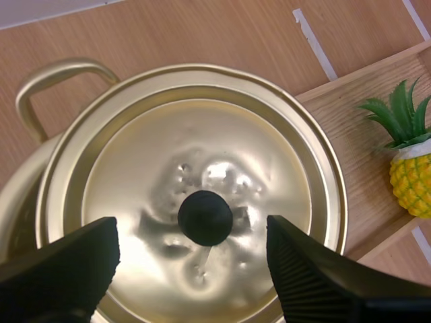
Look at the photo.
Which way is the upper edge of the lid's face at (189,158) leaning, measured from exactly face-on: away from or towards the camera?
away
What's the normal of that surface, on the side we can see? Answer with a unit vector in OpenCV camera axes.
[0.19, -0.16, -0.97]
